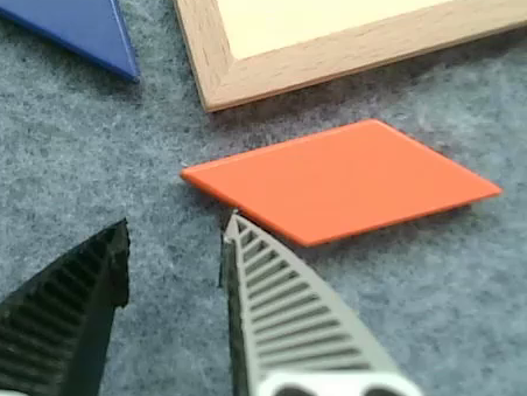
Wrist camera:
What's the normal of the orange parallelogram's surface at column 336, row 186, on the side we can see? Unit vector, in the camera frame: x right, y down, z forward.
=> x=0.18, y=-0.05, z=-0.98
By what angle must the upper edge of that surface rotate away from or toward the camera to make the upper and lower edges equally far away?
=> Turn it toward the camera by 4 degrees.
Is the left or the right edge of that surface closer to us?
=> The left edge.
